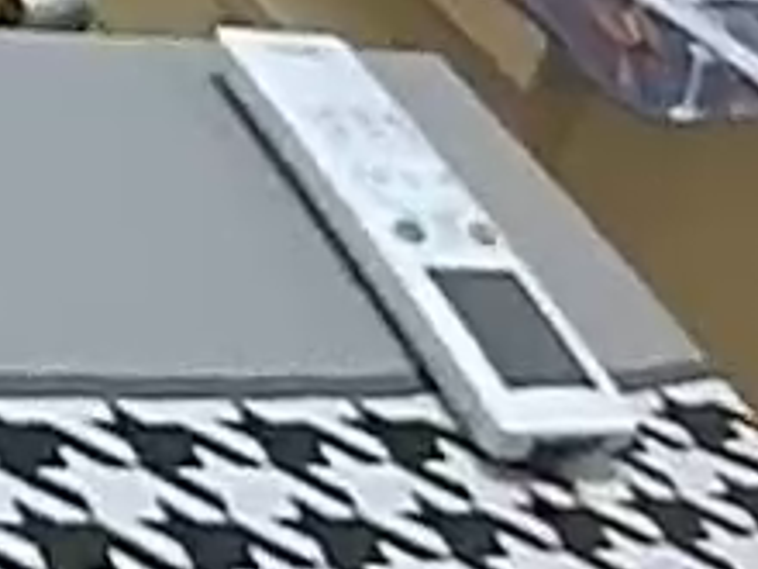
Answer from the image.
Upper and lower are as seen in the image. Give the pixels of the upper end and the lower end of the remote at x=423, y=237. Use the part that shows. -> x=243, y=7 and x=590, y=472
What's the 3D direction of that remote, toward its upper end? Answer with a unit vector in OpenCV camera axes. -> x=-0.45, y=-0.58, z=0.67
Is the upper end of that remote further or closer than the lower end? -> further
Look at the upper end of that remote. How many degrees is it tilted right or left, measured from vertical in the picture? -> left by 37 degrees
